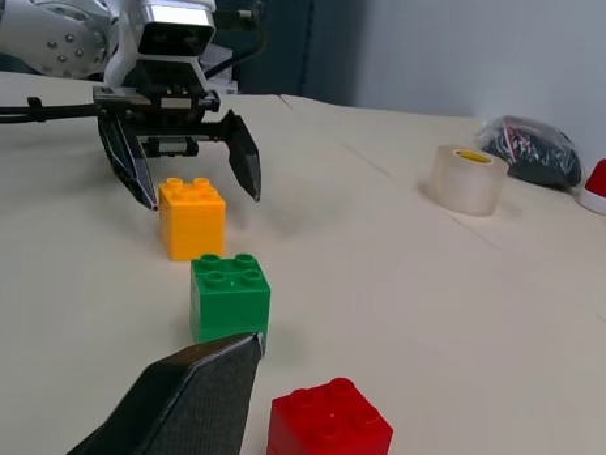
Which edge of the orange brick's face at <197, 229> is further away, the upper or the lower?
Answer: Lower.
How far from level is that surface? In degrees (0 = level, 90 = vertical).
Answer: 87 degrees.
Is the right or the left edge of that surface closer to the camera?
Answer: Left.
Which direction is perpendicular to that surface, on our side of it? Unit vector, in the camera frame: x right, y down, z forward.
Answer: (0.36, 0.37, -0.86)
